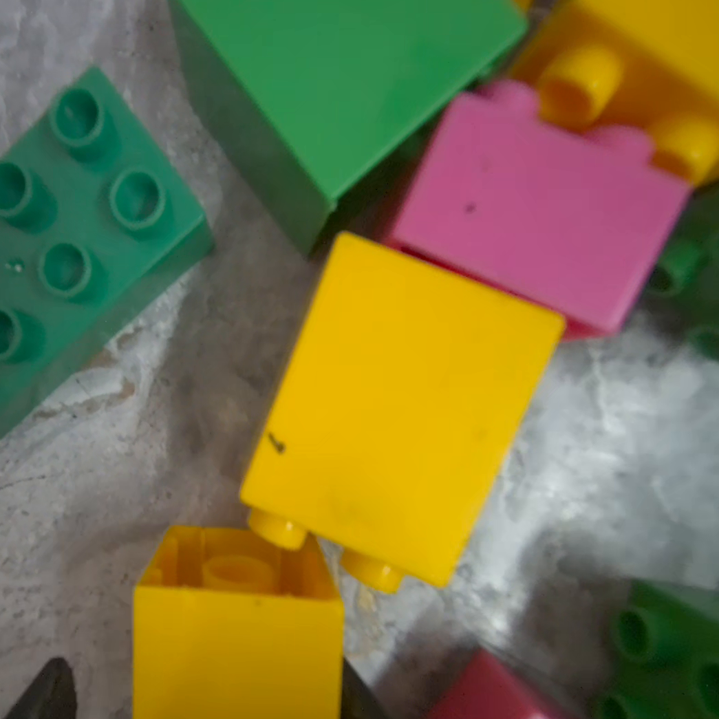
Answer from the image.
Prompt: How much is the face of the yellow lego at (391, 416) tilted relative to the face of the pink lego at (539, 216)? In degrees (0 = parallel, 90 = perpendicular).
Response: 2°.

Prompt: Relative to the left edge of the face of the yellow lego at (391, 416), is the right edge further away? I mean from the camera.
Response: Yes.

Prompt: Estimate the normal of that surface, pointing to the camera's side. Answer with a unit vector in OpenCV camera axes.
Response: x=0.22, y=-0.02, z=-0.98

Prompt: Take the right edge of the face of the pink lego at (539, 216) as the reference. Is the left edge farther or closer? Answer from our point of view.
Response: Closer.

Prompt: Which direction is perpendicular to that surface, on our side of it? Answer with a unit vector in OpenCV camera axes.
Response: x=0.21, y=0.01, z=-0.98

